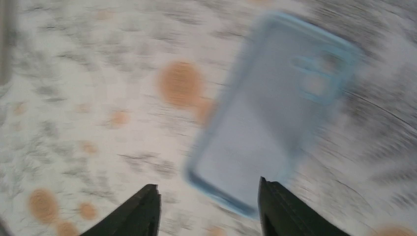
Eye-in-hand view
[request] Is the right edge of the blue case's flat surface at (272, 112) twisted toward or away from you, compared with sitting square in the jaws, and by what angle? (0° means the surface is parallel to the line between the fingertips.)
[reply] 9° toward.
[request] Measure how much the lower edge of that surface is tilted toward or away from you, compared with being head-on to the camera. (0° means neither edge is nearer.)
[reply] 5° away.
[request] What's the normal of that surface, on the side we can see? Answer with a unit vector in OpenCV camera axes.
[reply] [-0.20, 0.11, -0.97]
